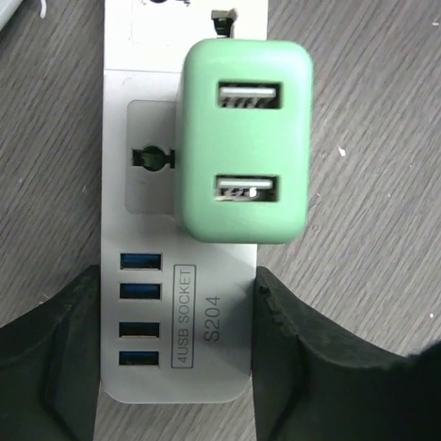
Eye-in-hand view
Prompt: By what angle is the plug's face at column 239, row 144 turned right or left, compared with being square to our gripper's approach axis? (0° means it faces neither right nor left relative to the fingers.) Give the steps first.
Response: Normal (right, down, forward): (0.12, 0.07, -0.99)
Fingers: (-0.06, -0.75, 0.66)
Result: 2° right

